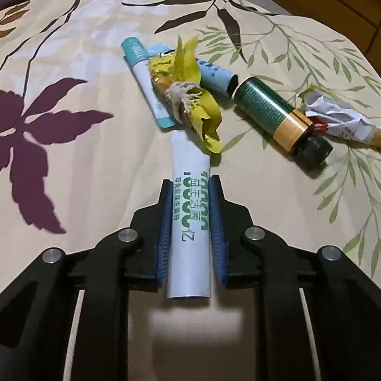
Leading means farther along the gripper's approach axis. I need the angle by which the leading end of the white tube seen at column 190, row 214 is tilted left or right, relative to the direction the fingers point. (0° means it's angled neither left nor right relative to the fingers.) 0 degrees
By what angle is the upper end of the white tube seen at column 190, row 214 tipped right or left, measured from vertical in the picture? 0 degrees
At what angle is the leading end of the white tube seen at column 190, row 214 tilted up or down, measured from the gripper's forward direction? 31 degrees up
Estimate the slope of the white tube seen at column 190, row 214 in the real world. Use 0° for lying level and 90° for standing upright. 6 degrees
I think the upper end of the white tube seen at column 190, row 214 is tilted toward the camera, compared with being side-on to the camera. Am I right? no
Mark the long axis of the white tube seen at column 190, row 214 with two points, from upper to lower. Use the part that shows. column 189, row 129 and column 190, row 298
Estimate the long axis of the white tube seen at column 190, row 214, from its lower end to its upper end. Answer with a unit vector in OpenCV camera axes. [0.00, -0.88, 0.48]
